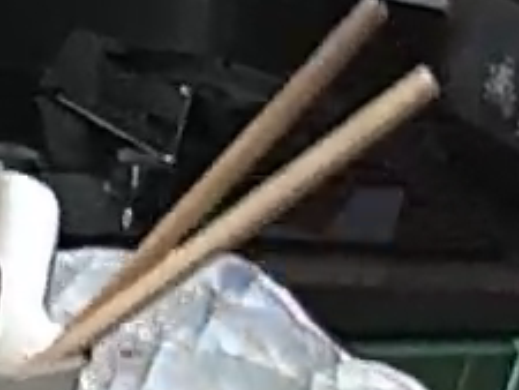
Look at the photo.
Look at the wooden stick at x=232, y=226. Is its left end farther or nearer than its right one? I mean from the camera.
Farther.
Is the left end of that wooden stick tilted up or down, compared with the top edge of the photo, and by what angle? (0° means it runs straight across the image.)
35 deg down.
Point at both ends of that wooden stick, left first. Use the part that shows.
x=22, y=375 and x=440, y=77
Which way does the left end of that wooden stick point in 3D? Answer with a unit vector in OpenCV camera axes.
x=-0.81, y=0.58, z=0.12
